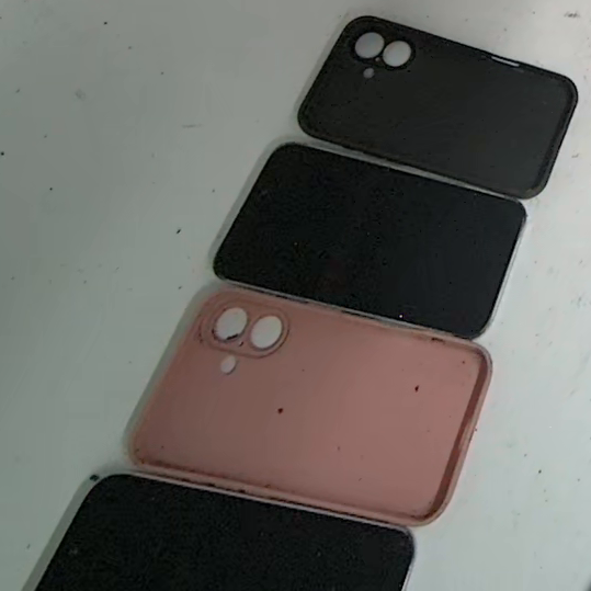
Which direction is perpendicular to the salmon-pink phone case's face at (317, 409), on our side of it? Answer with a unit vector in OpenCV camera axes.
(-0.28, -0.20, -0.94)

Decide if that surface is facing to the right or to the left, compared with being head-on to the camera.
left

